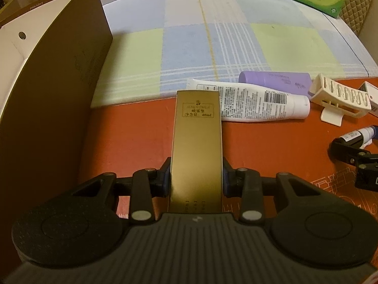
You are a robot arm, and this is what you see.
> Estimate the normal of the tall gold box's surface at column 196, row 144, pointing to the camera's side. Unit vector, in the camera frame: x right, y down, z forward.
(-0.04, -0.35, -0.94)
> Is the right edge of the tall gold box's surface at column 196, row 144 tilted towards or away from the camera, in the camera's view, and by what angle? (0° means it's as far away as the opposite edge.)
0°
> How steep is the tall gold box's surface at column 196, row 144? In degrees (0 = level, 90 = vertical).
1°
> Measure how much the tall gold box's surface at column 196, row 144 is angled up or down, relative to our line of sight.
up by 20°
